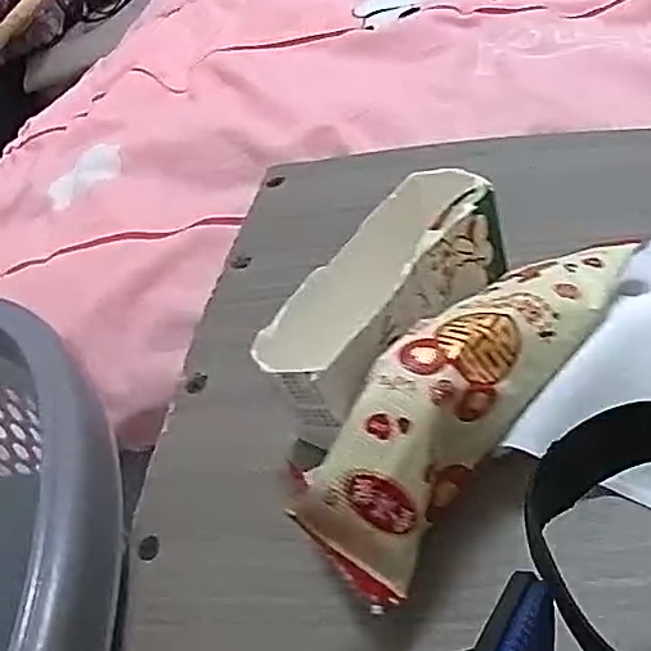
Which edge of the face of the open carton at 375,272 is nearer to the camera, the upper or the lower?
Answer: the lower edge
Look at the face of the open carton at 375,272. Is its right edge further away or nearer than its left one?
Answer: nearer
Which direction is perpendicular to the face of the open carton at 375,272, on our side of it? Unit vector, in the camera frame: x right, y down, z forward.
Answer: (-0.30, -0.69, -0.66)
